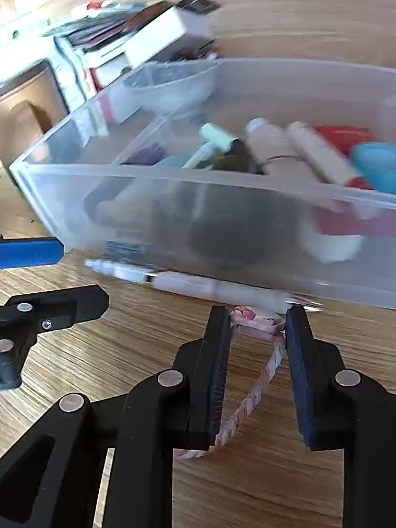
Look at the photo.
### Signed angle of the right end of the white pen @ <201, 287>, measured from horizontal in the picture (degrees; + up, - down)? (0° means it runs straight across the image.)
-11

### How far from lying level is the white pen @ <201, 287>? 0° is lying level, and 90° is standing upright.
1 deg

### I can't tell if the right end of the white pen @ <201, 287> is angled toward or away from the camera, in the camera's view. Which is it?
toward

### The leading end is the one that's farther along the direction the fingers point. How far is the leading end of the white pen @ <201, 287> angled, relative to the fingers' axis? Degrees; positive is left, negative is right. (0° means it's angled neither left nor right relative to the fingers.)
75

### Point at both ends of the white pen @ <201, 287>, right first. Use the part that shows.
<320, 307> and <84, 262>

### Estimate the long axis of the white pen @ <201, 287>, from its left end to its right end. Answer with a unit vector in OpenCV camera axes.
(0.91, 0.15, -0.38)

